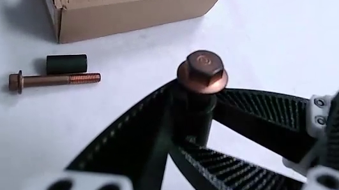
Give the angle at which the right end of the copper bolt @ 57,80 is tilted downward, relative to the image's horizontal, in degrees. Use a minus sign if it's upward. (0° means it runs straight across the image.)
-3
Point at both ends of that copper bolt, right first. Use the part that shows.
100,77 and 9,82
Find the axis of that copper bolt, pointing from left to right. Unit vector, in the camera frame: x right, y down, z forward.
[0.91, -0.08, 0.40]
